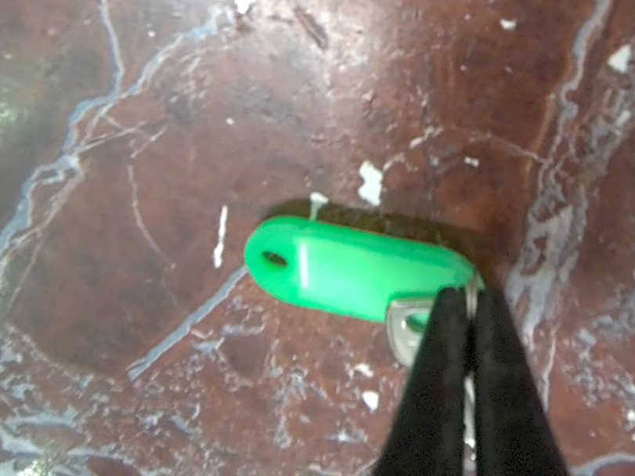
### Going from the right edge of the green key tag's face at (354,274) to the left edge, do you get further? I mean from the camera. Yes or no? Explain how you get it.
Normal (right, down, forward): [-0.37, 0.60, -0.71]
Result: yes

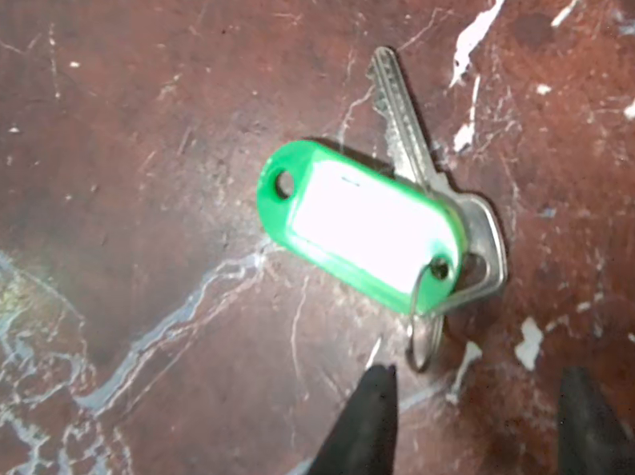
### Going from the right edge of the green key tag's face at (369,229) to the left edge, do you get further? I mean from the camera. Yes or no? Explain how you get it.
Normal (right, down, forward): [-0.49, 0.14, -0.86]
Result: yes

